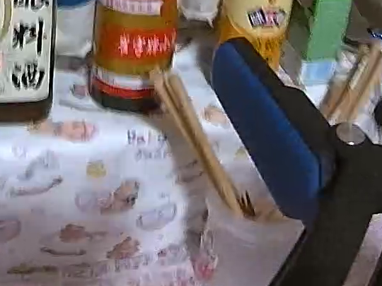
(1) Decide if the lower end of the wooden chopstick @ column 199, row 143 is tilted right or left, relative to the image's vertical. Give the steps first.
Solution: Ends: lower column 240, row 217; upper column 156, row 69
Result: Right
